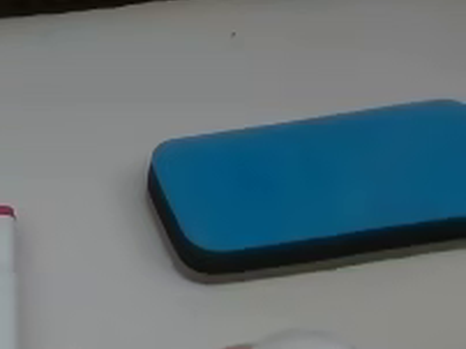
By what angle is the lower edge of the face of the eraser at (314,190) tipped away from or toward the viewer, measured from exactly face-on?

Toward the viewer by 44°

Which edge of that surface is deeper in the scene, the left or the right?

The right edge

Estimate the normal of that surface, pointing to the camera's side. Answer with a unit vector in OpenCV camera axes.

[0.20, -0.68, -0.71]

